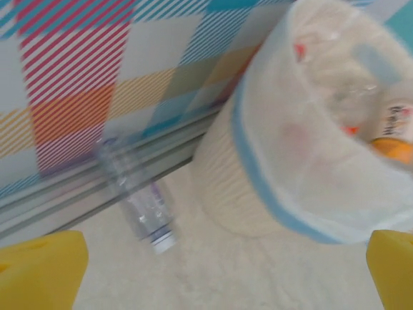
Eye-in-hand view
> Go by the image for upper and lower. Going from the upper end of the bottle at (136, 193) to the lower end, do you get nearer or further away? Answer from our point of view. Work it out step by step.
Ends: lower (166, 249); upper (107, 137)
Axis, upper to lower (right, down, forward): (0.51, 0.83, -0.22)
Result: Nearer
